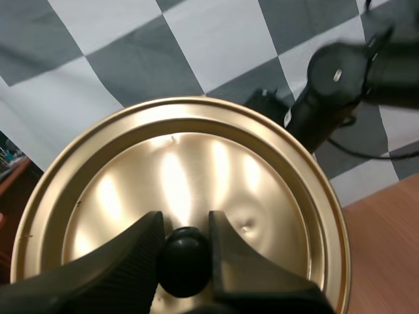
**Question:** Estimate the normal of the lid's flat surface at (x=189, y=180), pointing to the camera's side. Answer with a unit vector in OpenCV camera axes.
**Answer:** (0.01, -0.18, -0.98)

